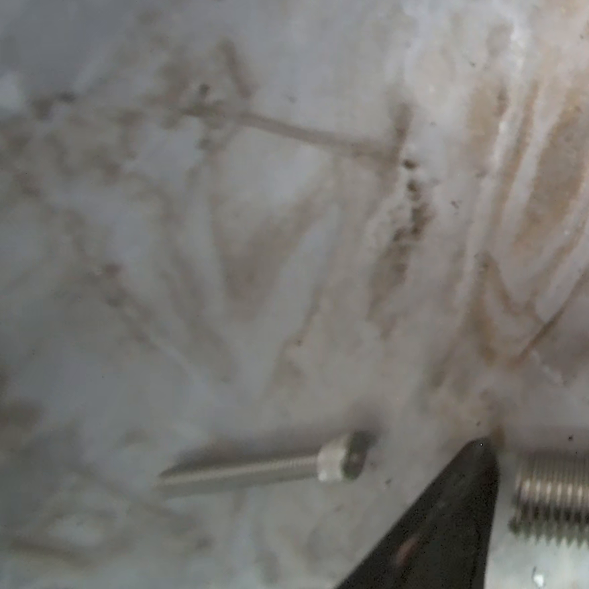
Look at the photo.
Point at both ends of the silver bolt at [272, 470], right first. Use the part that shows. [366, 456] and [155, 487]
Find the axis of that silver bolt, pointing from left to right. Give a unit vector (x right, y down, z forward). x=0.79, y=-0.09, z=-0.60
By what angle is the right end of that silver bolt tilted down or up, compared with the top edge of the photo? Up by 8 degrees.
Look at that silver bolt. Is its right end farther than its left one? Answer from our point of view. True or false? False.
